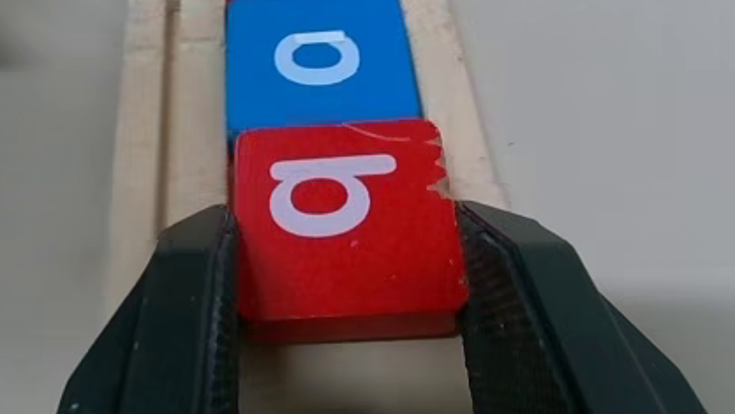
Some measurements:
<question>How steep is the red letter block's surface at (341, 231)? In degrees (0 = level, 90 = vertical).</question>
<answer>3°</answer>
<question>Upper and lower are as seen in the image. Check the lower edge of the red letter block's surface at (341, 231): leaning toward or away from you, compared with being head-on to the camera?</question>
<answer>toward</answer>
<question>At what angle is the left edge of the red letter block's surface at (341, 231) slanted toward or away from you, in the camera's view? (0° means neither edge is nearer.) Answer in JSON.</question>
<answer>{"direction": "toward", "degrees": 2}</answer>
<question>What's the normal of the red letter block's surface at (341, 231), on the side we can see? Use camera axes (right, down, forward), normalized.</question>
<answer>(0.06, -0.52, -0.85)</answer>
